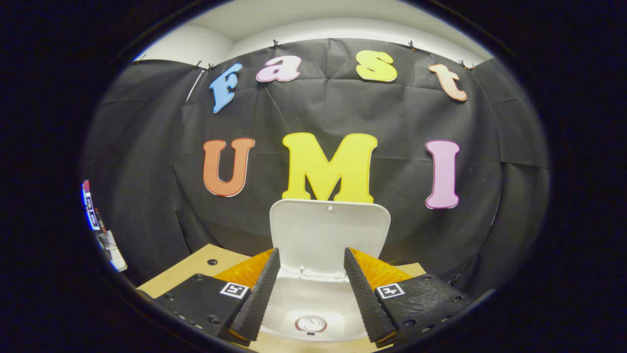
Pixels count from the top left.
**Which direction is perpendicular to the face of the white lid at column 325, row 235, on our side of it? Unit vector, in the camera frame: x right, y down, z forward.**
(-0.15, 0.20, -0.97)

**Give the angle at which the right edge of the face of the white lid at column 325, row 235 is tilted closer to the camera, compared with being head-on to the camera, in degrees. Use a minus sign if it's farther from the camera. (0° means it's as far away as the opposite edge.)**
6

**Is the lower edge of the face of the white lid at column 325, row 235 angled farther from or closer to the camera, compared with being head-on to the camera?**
farther from the camera

